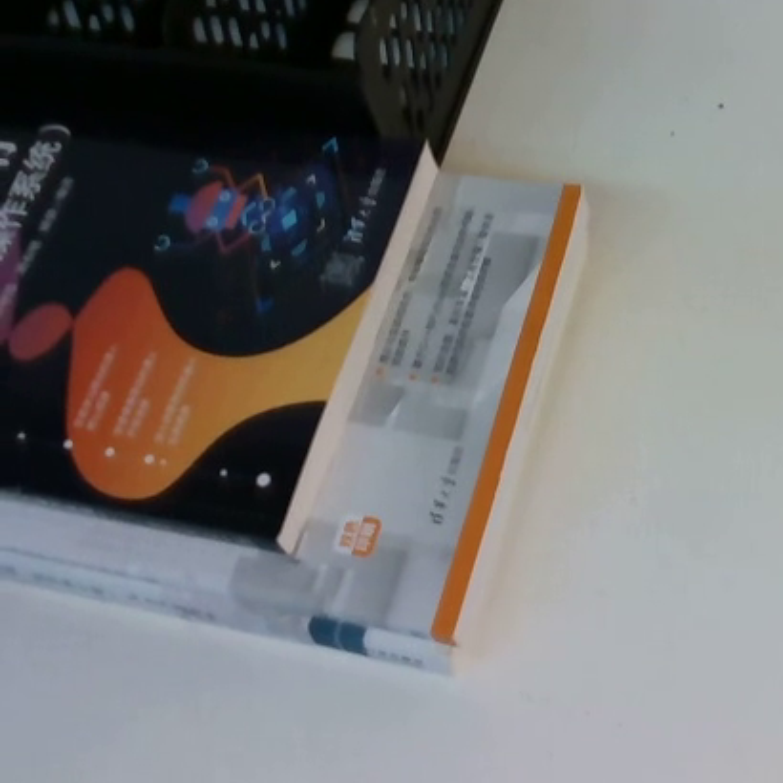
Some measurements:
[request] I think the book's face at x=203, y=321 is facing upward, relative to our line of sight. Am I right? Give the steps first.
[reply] Normal (right, down, forward): [-0.25, -0.46, -0.85]
Result: yes
